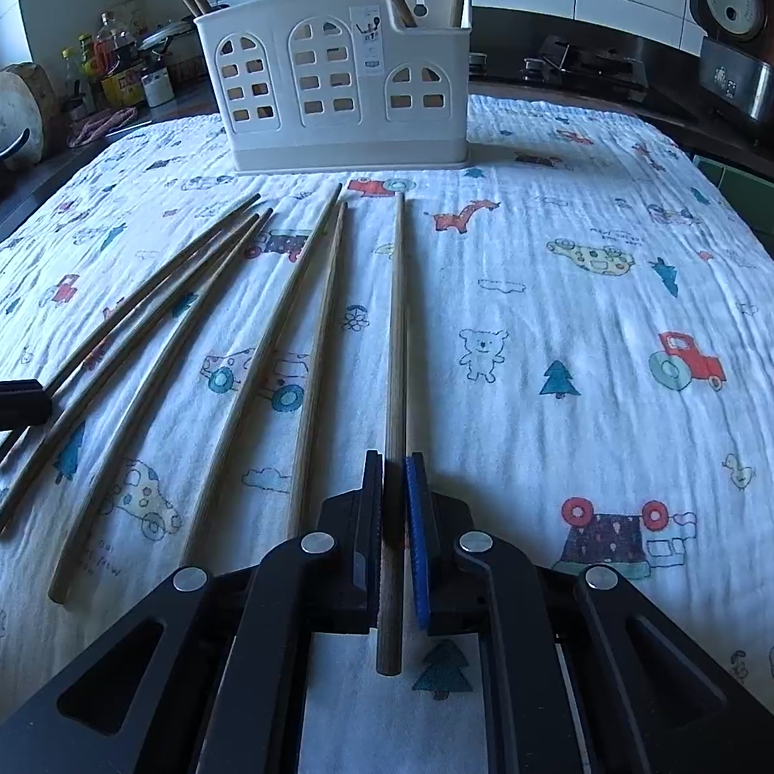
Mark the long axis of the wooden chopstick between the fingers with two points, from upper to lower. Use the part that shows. (399, 193) and (389, 675)
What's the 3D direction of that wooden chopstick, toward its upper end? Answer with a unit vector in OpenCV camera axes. x=0.03, y=-0.81, z=0.58
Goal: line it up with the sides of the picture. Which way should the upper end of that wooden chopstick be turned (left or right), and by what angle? turn it left by 1 degree
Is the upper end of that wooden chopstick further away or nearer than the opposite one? further away
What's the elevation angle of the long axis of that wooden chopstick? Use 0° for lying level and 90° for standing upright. 0 degrees
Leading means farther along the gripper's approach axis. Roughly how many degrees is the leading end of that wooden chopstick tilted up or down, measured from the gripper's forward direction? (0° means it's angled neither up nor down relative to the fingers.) up by 36 degrees
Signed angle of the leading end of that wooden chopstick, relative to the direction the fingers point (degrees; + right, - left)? 2
